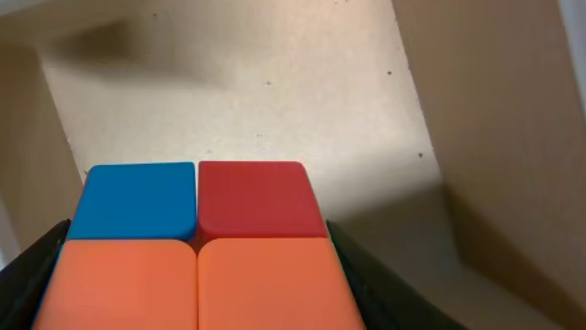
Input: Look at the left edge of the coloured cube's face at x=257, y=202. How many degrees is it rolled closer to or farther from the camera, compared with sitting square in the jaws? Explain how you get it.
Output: Normal (right, down, forward): x=0.15, y=-0.77, z=-0.62
Line between the fingertips: x=0.97, y=-0.01, z=0.23
Result: 0 deg
